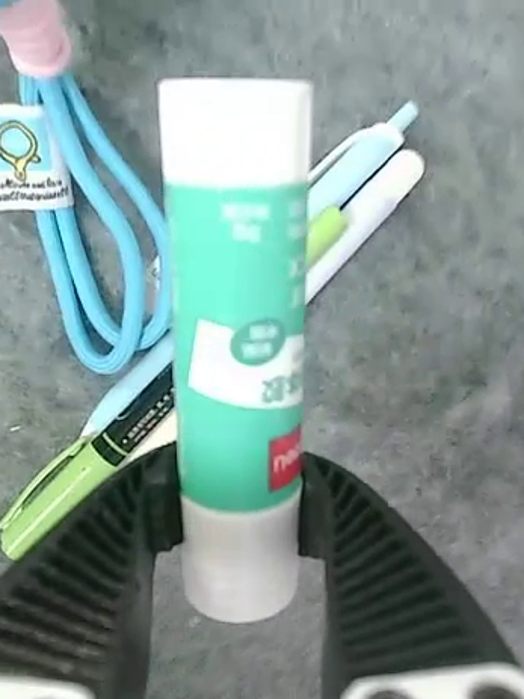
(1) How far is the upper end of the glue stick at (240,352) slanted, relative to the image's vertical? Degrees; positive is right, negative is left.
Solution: 0
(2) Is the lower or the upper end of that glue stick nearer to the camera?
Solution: upper
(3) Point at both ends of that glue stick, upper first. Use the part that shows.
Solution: (240,79) and (239,622)
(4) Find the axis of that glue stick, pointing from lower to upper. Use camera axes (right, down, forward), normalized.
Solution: x=0.02, y=-0.92, z=-0.39
